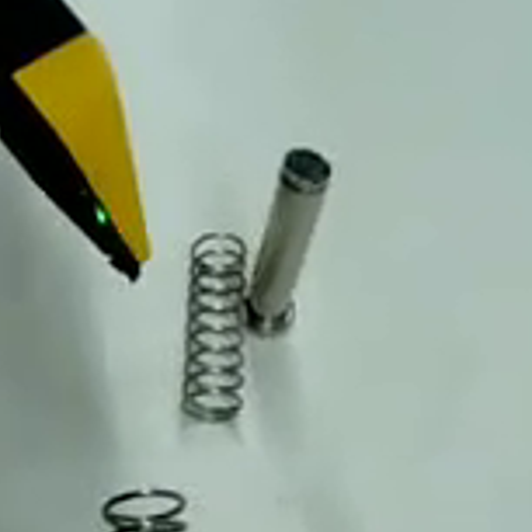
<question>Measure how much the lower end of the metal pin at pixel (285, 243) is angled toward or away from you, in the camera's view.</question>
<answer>away from me by 50 degrees</answer>
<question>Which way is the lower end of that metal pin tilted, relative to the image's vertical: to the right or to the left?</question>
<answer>to the left</answer>
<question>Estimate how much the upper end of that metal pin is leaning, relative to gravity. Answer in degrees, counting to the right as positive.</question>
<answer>-1</answer>
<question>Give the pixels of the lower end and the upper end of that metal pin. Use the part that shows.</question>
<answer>(259, 335) and (310, 150)</answer>
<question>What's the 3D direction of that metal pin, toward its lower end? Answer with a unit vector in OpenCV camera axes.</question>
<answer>[-0.15, 0.61, 0.78]</answer>
